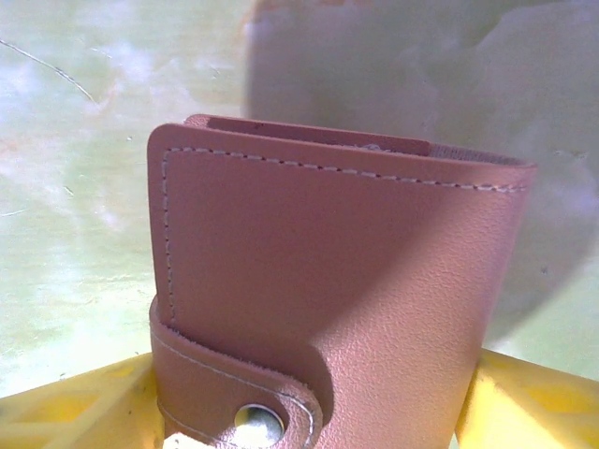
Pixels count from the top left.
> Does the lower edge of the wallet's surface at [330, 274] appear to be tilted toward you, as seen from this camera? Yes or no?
no
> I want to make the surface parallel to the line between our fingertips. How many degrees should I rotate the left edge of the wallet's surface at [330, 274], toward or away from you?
turn it 11° toward me
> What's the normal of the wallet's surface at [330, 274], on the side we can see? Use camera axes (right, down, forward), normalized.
(-0.19, 0.29, -0.94)
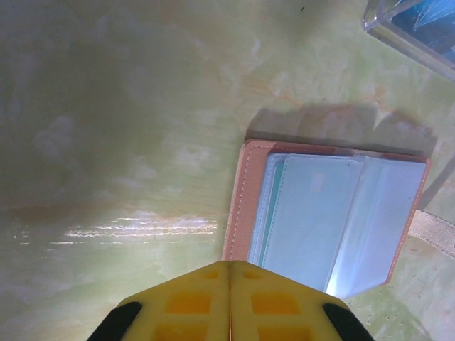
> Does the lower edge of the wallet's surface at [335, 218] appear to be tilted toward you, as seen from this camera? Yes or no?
no
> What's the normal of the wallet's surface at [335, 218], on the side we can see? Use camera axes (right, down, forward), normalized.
(0.45, 0.28, -0.85)
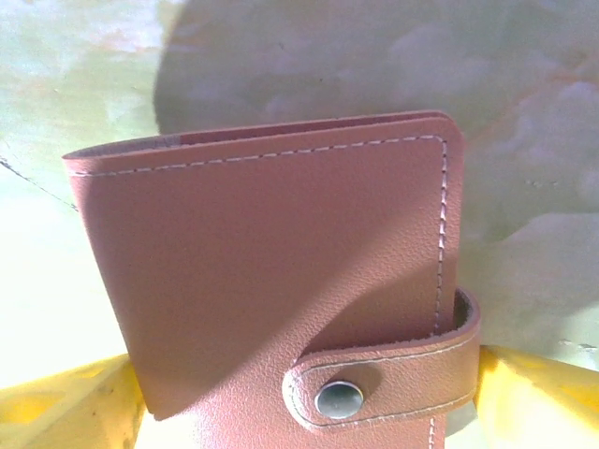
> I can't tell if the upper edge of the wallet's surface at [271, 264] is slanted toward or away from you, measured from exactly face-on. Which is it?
toward me
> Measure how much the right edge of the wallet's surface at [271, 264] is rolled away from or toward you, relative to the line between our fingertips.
2° away from me
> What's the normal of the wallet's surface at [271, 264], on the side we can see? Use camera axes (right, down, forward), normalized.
(0.03, 0.37, -0.93)
